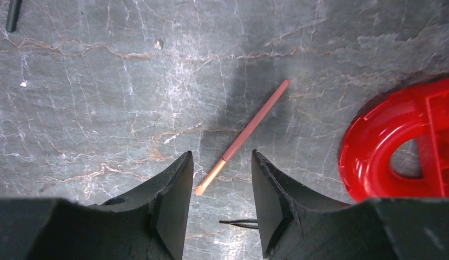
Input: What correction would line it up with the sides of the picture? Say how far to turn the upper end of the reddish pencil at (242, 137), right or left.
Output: Turn it left by 39 deg.
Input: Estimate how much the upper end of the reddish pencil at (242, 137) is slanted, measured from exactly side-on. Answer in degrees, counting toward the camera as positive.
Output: 23
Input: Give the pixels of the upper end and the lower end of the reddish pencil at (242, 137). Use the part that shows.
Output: (288, 80) and (196, 194)
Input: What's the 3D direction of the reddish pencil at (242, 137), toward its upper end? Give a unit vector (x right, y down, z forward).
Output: x=0.56, y=-0.74, z=-0.37
